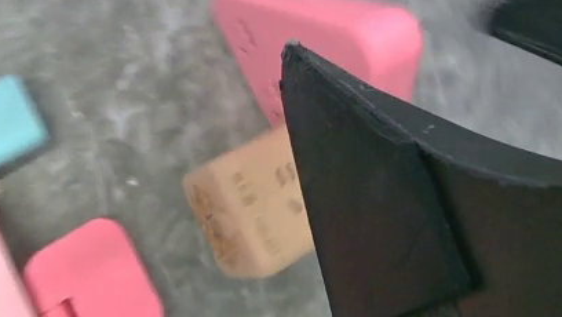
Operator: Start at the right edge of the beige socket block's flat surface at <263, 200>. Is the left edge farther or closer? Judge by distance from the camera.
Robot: closer
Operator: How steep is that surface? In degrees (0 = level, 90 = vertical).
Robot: 5 degrees
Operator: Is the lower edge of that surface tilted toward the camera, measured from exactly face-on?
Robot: yes
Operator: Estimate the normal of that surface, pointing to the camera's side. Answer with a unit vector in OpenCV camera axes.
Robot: x=0.36, y=-0.20, z=-0.91
